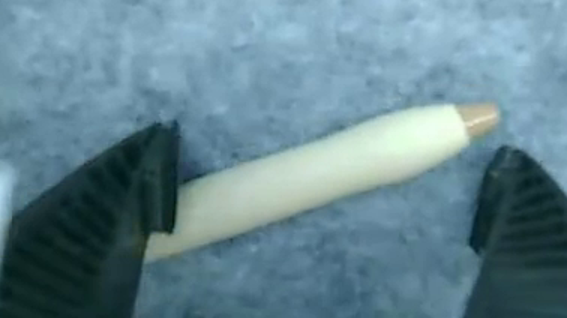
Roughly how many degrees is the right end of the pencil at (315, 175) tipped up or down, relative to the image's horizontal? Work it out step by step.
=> Ends: right (498, 110); left (138, 238)
Result: 20 degrees up.
